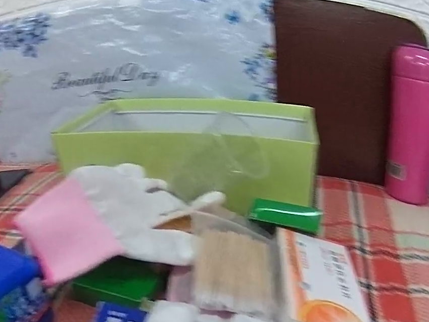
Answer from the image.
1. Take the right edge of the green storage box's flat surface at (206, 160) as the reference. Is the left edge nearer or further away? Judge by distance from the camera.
further away
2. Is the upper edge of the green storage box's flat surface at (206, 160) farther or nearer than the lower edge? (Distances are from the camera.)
nearer
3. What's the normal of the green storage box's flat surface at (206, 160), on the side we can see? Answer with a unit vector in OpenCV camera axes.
(-0.21, 0.36, -0.91)
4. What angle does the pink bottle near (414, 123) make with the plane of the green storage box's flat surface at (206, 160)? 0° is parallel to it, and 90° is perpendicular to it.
7 degrees
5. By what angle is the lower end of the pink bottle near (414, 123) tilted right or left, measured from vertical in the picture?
4 degrees left
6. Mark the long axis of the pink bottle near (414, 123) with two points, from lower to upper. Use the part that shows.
(405, 202) and (416, 44)
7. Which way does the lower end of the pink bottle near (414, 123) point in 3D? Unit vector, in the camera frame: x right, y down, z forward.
(0.03, 0.97, 0.25)
